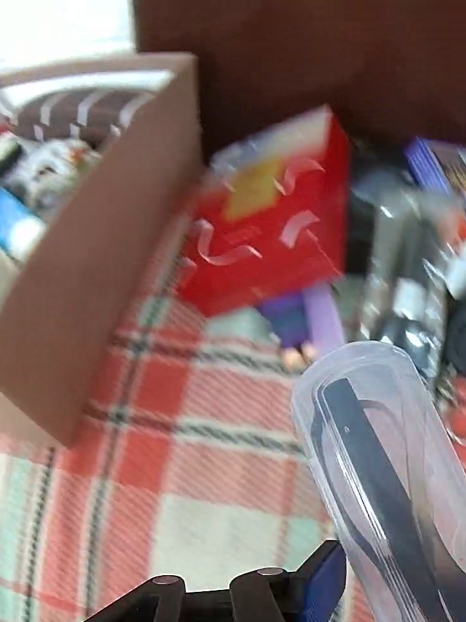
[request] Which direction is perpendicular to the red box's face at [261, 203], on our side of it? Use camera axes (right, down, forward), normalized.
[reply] x=-0.59, y=-0.50, z=-0.63
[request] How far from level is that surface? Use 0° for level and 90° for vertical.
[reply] 30°
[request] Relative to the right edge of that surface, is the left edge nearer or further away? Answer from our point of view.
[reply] Further away
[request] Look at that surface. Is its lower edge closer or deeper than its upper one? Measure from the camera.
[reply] Closer
